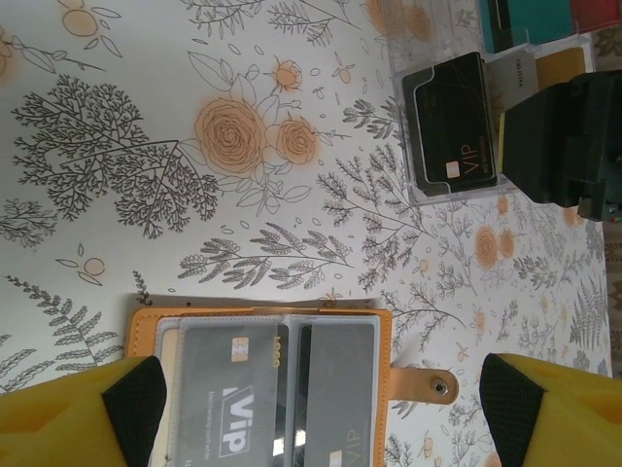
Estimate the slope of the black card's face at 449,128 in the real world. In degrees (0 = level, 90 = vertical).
75 deg

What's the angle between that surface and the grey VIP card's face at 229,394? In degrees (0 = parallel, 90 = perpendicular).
73 deg

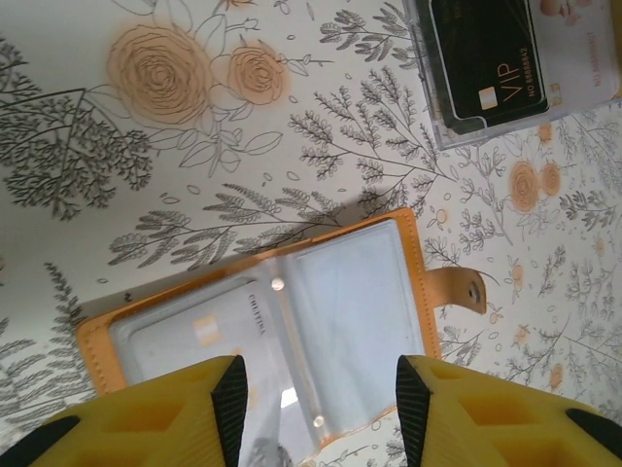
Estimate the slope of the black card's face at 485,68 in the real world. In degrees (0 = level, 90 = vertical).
67 deg

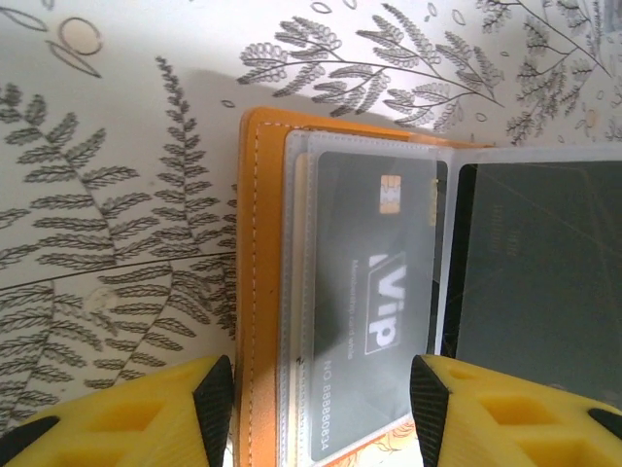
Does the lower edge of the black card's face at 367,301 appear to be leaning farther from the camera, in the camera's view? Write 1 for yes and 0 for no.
1

